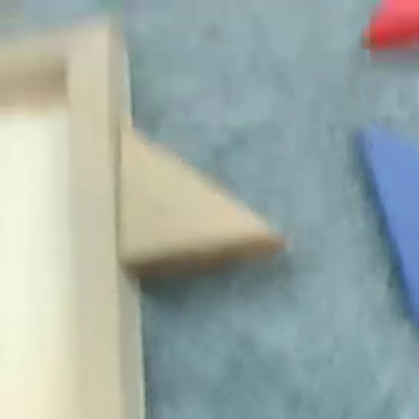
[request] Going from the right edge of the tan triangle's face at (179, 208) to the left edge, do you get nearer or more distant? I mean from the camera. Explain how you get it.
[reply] Normal (right, down, forward): (-0.39, -0.44, -0.81)
Result: more distant
